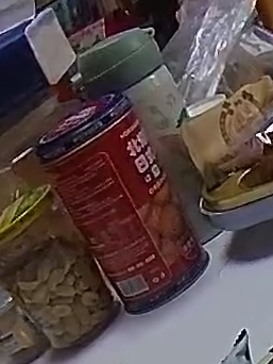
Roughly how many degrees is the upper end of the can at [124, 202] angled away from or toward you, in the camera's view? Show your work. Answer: Ends: upper [85, 105]; lower [167, 300]
Axis, lower to upper (right, down, forward): x=-0.41, y=-0.88, z=-0.25
Result: 16 deg toward
